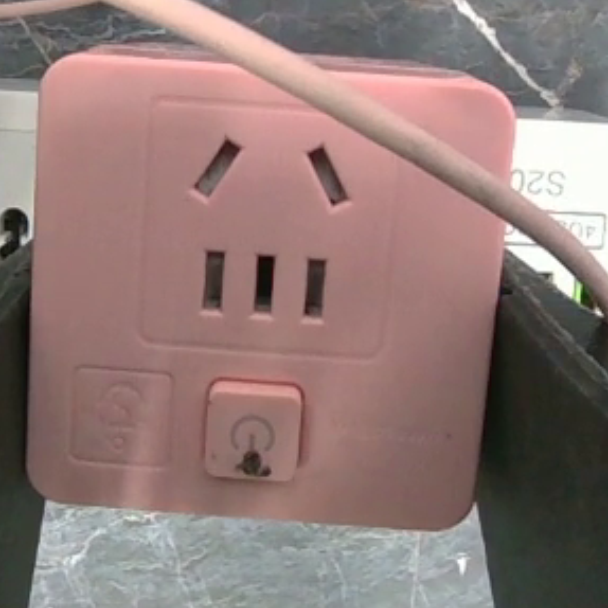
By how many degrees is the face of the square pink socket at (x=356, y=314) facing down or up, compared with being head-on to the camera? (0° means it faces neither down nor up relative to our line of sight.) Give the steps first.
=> Normal (right, down, forward): (0.02, 0.26, -0.97)
Result: 16 deg down
